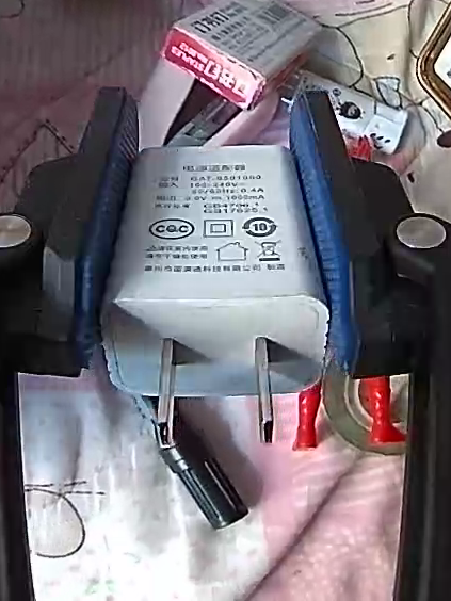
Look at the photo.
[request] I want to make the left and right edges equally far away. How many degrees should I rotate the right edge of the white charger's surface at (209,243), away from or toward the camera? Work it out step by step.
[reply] Normal (right, down, forward): [-0.01, -0.69, -0.73]
Result: turn it away from the camera by 2 degrees
